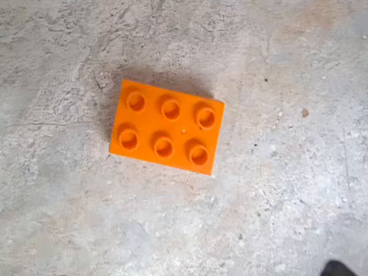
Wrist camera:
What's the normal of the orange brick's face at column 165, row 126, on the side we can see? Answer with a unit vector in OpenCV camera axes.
x=0.17, y=0.15, z=-0.97

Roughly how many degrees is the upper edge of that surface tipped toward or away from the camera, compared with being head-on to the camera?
Toward by 7 degrees.

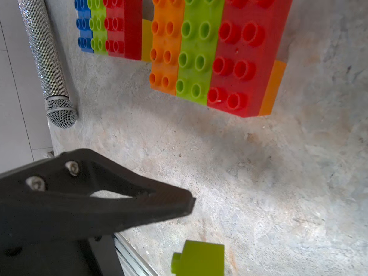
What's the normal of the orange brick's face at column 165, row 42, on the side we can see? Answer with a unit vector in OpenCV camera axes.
x=-0.66, y=0.16, z=-0.73

